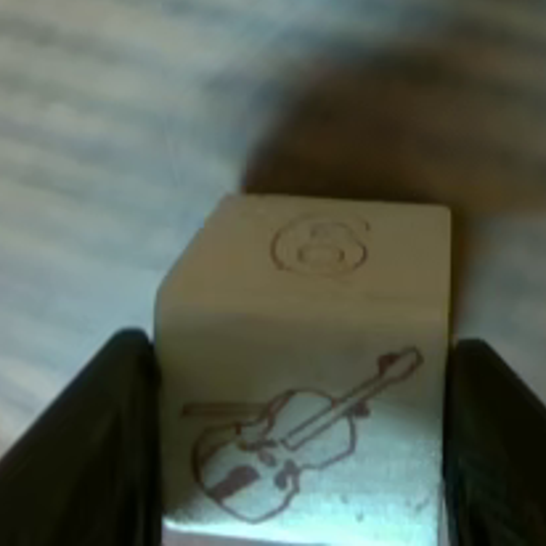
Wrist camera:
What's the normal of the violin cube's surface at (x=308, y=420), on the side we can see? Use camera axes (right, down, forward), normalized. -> [-0.12, 0.36, -0.93]
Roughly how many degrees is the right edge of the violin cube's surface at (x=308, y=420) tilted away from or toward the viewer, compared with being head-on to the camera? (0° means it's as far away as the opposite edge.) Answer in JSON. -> {"direction": "toward", "degrees": 5}
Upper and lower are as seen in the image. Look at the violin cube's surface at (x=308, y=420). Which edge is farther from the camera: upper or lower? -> The lower edge.
